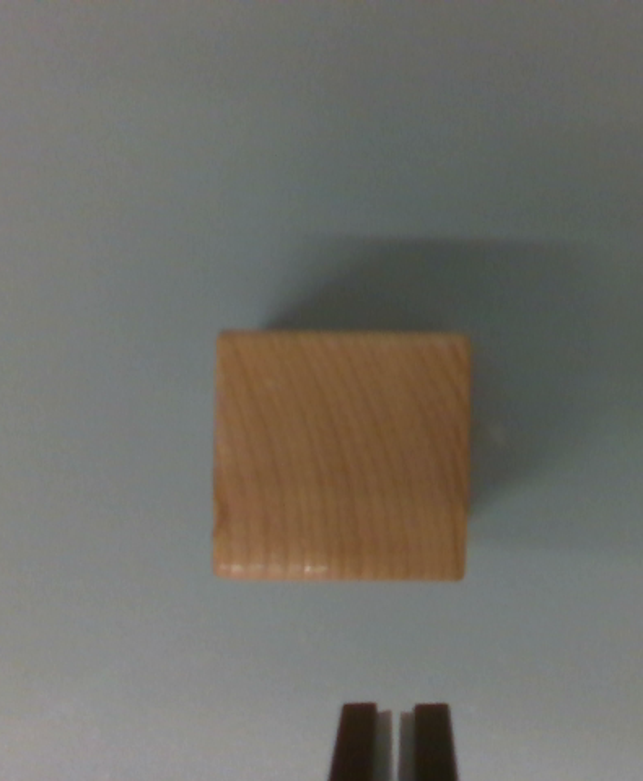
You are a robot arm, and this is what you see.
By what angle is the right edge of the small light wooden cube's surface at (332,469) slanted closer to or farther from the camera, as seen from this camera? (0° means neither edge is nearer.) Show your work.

Normal (right, down, forward): x=-0.08, y=0.04, z=-1.00
Result: 4° closer to the camera

